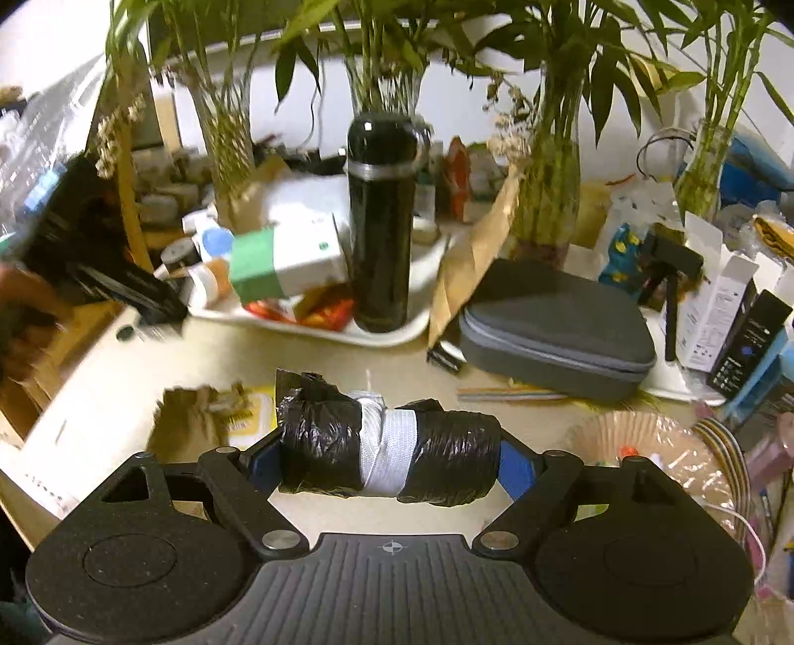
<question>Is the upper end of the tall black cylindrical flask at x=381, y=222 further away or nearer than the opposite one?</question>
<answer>Nearer.</answer>
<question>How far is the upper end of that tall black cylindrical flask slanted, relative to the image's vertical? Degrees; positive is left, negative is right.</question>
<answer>0</answer>
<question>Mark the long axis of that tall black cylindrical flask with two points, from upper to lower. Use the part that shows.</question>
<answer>x=383, y=113 and x=381, y=332</answer>
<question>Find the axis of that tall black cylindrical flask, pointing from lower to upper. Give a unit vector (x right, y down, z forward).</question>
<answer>x=0.03, y=-0.72, z=-0.69</answer>
